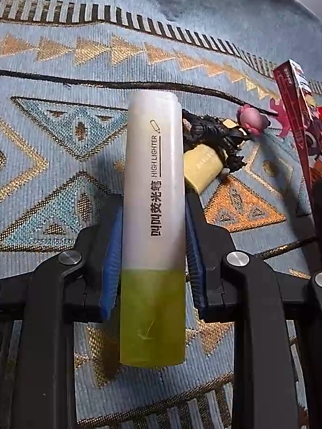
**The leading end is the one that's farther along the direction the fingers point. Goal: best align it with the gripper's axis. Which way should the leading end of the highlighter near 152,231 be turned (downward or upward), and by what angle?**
turn it down by 44 degrees

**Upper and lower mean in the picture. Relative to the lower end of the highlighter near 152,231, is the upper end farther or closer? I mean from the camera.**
farther

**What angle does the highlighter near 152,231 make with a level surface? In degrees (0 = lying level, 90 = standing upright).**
11 degrees

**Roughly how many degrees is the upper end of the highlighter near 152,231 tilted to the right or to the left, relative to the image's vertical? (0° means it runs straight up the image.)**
right by 1 degree

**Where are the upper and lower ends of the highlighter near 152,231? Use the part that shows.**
154,90 and 150,368

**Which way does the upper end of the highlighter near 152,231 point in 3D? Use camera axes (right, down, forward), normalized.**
(0.00, -0.97, 0.24)

